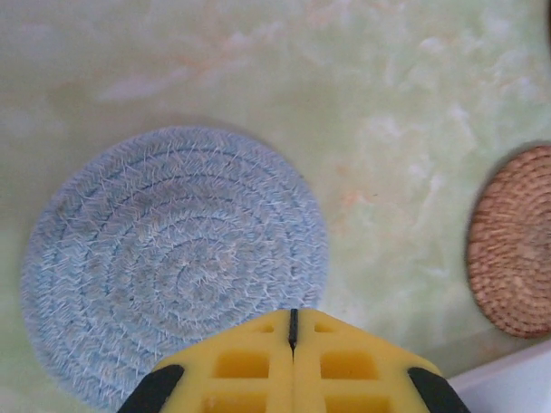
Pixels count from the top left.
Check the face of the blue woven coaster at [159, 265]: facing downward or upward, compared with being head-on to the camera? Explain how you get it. Normal (right, down, forward): [0.30, 0.12, -0.95]
Result: Downward.
